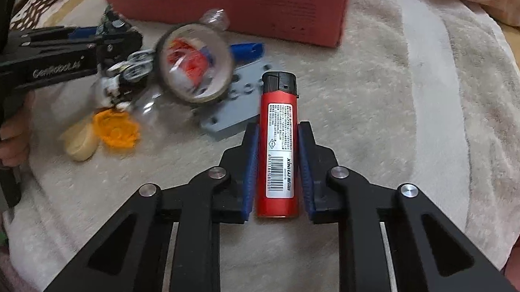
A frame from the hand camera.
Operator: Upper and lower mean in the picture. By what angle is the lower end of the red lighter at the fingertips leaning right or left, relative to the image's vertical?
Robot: 0 degrees.
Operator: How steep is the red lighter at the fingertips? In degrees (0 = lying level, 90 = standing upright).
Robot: 12 degrees.
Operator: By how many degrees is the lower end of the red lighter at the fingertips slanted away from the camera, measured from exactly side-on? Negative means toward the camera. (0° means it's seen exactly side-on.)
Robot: -13
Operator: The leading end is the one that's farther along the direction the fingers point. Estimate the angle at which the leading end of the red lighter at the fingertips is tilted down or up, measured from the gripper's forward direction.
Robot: Up by 45 degrees.
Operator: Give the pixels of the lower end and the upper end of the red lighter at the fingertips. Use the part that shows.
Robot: <278, 217> and <277, 71>
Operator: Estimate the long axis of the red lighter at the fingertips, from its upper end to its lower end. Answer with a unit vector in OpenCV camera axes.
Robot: [-0.02, 0.98, -0.19]
